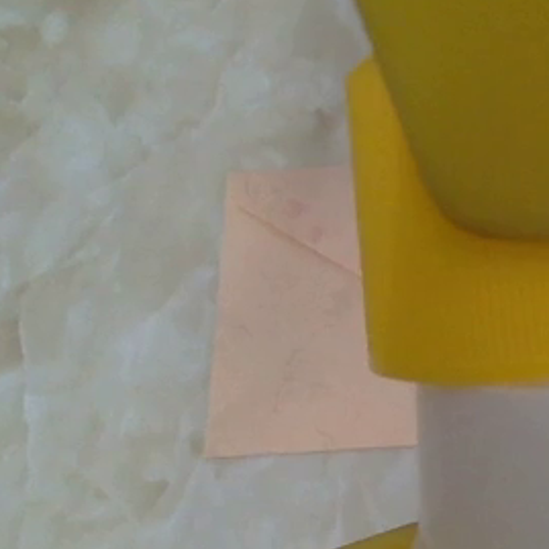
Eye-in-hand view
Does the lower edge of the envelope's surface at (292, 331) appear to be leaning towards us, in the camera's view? Yes.
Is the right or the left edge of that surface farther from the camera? Left.
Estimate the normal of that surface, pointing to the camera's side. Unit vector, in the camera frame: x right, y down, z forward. (-0.33, -0.36, -0.87)
